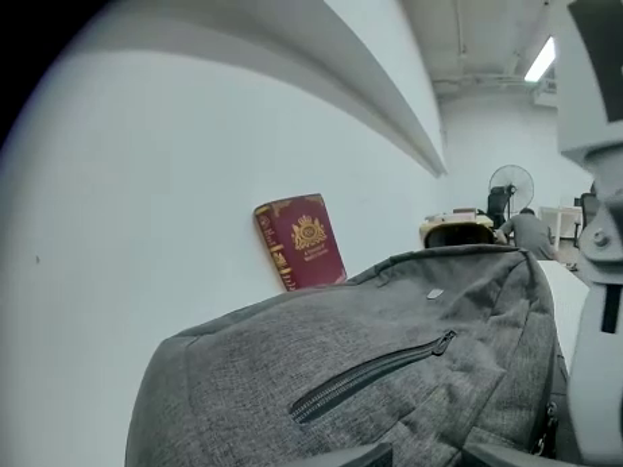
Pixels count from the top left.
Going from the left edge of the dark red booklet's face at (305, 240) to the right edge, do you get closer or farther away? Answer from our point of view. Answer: Farther away.
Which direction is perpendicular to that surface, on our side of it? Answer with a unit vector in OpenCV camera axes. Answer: (0.63, -0.21, -0.74)
